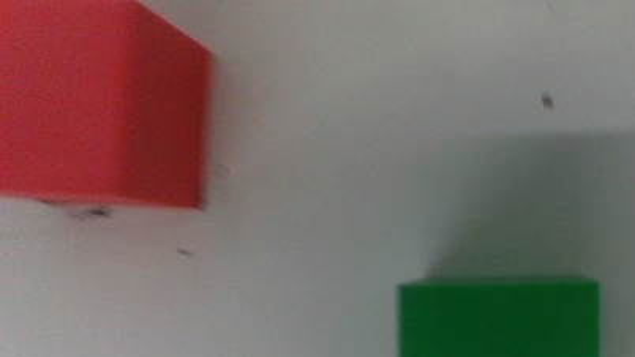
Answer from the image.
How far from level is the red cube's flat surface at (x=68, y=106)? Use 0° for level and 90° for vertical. 10°
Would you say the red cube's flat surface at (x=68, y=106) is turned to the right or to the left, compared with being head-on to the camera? to the left
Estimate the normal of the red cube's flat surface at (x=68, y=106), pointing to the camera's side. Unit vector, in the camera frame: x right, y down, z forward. x=-0.09, y=-0.02, z=-1.00
